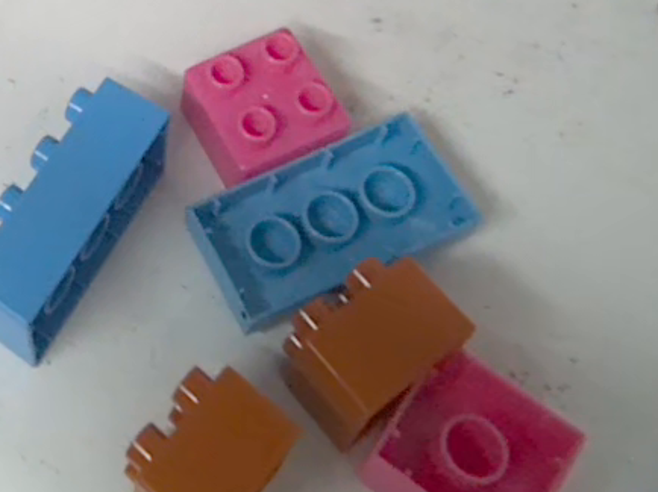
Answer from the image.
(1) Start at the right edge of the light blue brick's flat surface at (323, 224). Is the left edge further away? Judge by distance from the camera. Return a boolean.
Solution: False
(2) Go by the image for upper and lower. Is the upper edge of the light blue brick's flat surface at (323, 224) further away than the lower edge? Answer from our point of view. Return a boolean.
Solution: True
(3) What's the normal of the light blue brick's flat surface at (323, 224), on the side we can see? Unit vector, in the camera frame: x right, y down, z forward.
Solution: (0.19, -0.38, -0.90)
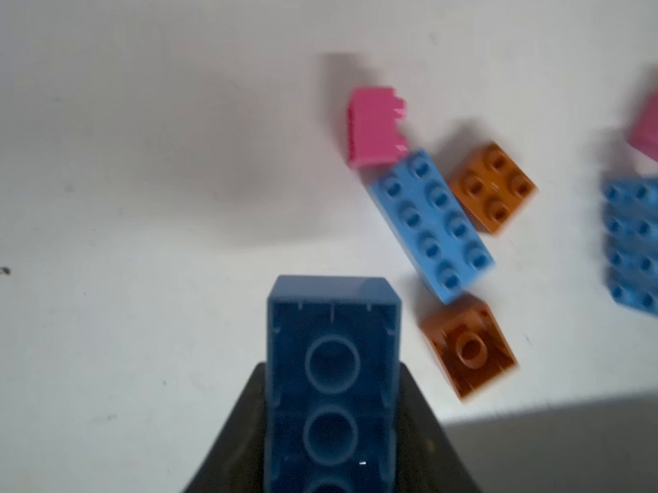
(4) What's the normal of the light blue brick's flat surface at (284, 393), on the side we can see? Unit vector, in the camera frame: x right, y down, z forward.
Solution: (-0.01, 0.03, -1.00)
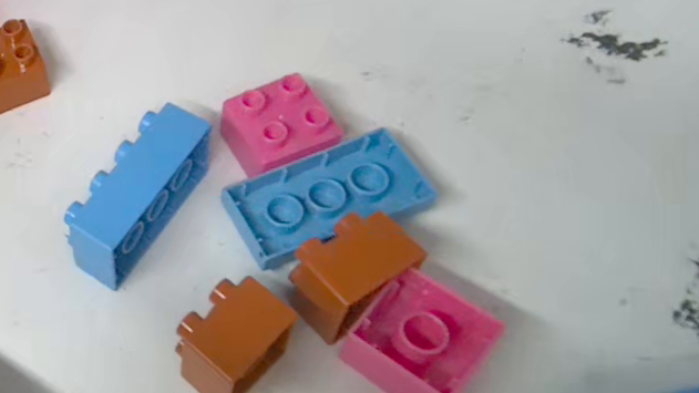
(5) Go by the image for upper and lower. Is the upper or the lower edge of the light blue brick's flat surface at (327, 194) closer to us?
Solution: Lower
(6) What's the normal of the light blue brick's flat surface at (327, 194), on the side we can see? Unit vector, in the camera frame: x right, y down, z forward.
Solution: (0.17, -0.54, -0.82)
